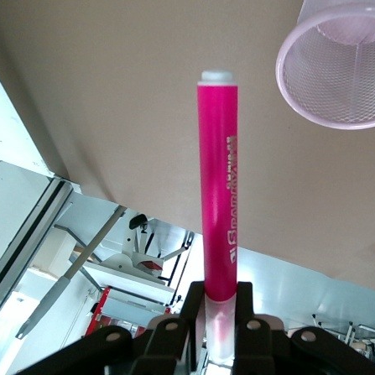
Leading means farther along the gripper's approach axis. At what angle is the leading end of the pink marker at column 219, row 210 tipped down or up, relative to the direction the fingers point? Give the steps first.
Ends: lower column 222, row 362; upper column 217, row 70
Axis, upper to lower (right, down, forward): (0.05, 0.93, 0.37)
Fingers: (0.16, -0.12, 0.98)
Result: down by 75 degrees
